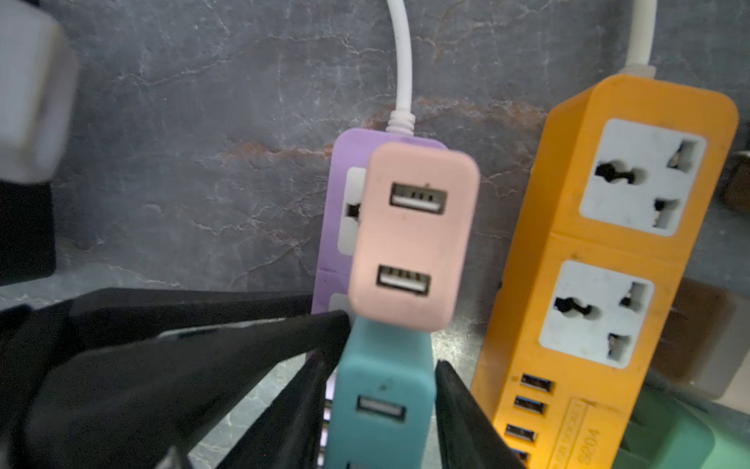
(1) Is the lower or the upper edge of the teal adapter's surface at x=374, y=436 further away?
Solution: lower
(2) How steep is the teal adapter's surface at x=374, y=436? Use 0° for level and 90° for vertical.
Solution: 1°
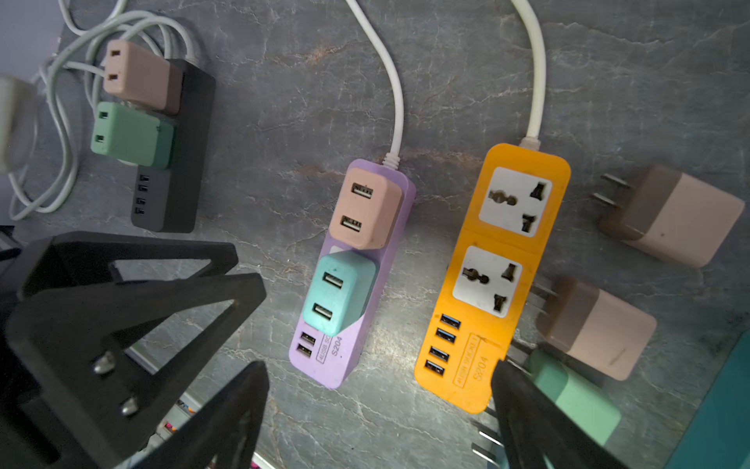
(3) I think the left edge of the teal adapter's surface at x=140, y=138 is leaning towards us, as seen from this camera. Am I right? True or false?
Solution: true
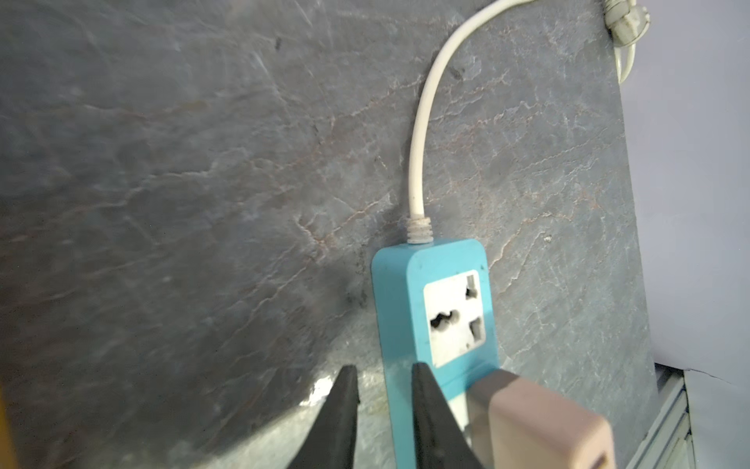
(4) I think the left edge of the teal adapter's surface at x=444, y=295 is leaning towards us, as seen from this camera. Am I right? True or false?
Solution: true
